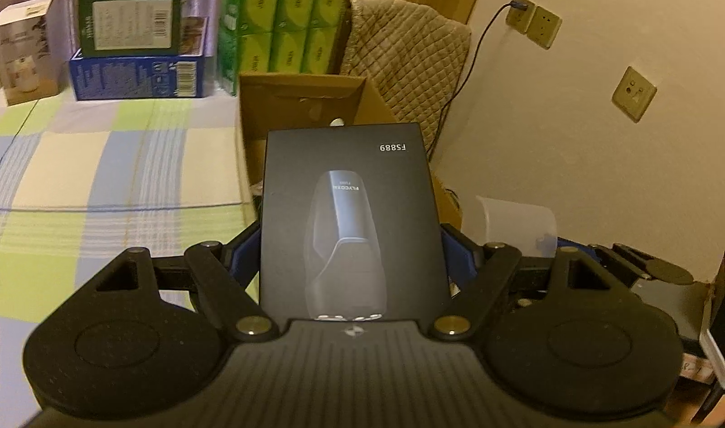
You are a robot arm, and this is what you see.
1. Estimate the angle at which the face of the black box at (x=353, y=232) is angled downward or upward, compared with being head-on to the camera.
20° up.
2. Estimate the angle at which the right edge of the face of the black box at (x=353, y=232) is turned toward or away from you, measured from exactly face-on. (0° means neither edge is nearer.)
1° away.
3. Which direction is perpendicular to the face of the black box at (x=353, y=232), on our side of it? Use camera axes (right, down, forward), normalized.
(0.04, -0.40, -0.92)
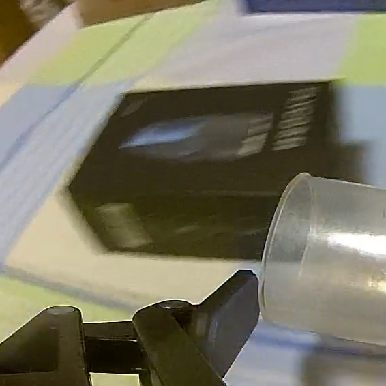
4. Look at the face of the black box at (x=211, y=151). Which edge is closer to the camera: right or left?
Right.
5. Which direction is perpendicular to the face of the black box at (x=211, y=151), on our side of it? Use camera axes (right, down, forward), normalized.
(-0.34, -0.66, -0.67)
